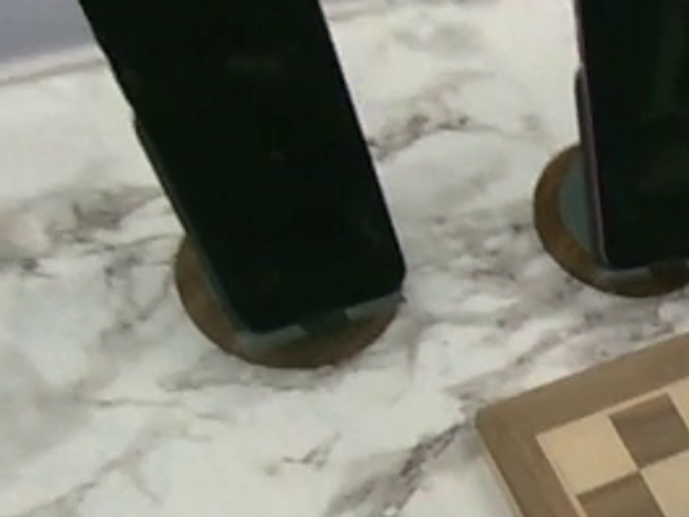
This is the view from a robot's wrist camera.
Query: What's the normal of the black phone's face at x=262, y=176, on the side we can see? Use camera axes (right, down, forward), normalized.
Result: [0.21, 0.44, -0.87]
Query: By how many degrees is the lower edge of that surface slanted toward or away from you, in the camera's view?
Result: 23 degrees away
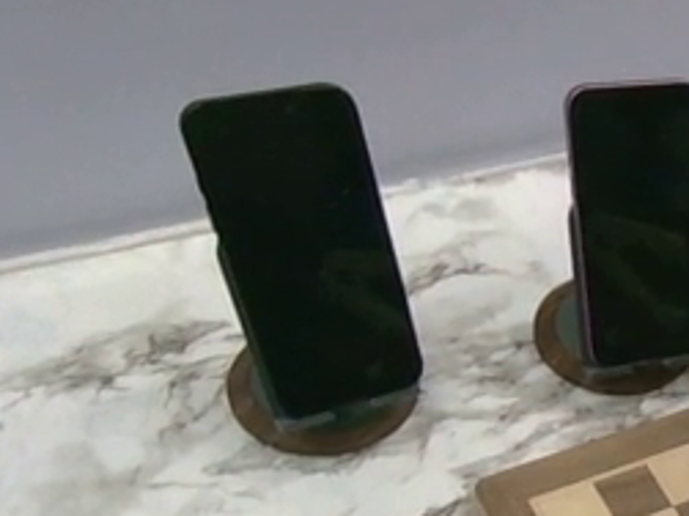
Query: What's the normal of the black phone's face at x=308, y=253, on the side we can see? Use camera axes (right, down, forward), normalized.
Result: [0.18, 0.28, -0.94]
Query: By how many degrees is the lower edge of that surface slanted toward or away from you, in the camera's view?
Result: 16 degrees away
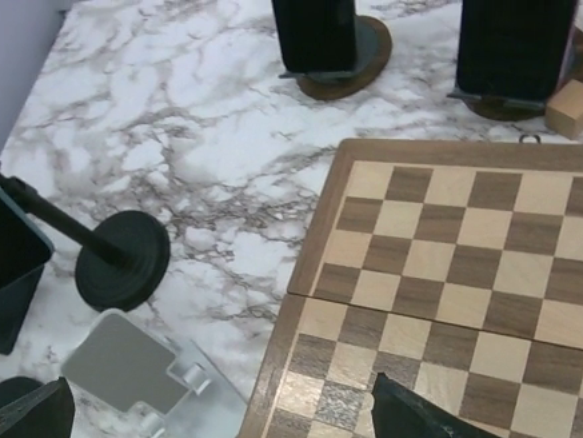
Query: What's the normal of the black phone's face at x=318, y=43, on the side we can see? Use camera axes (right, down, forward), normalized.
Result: [-0.46, 0.59, -0.67]
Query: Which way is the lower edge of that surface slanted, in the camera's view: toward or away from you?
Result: Away
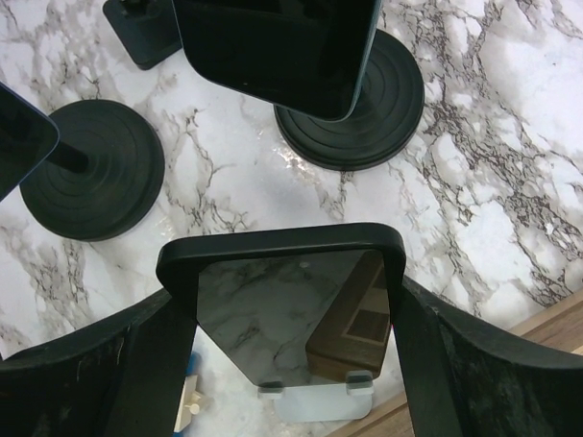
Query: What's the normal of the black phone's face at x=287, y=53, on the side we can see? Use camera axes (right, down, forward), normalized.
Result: [-0.38, 0.78, -0.50]
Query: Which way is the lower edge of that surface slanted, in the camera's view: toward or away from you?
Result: Away
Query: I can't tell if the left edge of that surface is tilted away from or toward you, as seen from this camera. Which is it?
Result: Away
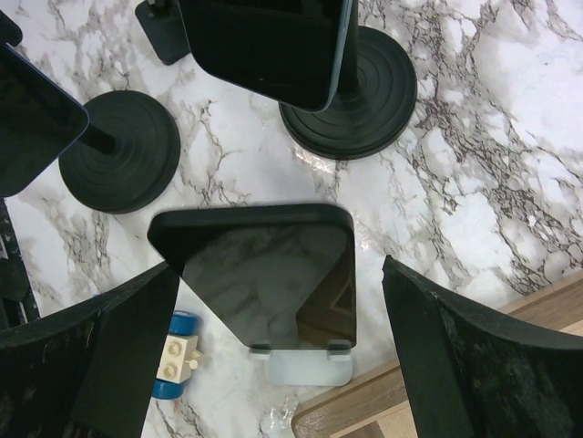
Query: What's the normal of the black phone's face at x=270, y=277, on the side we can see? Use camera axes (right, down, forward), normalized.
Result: [-0.03, 0.82, -0.57]
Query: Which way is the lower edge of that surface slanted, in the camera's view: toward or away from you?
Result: Away
